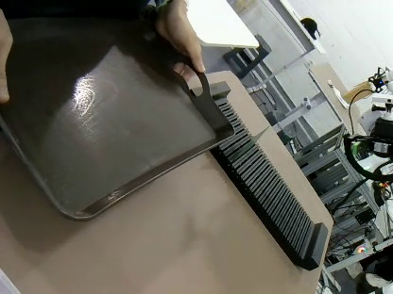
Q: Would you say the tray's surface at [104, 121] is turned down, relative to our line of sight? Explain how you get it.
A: Normal (right, down, forward): x=0.63, y=-0.50, z=-0.59
Result: no
